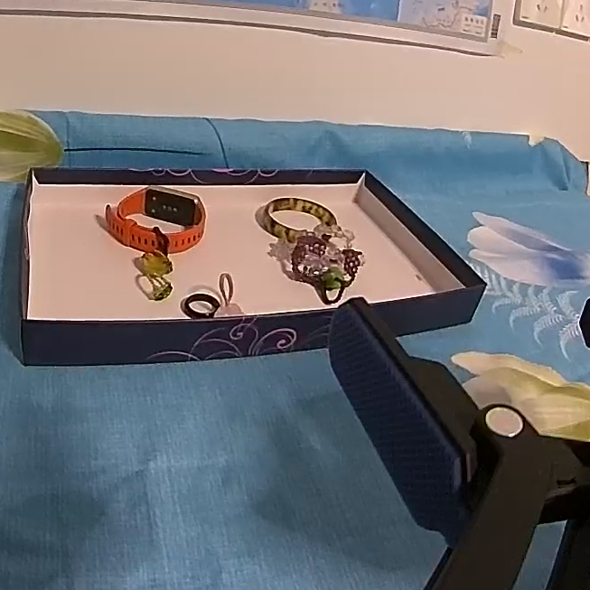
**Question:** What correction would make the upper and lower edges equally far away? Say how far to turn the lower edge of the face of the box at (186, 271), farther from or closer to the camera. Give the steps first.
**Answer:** Normal (right, down, forward): x=0.23, y=-0.78, z=-0.58
Result: Turn it 54° farther from the camera

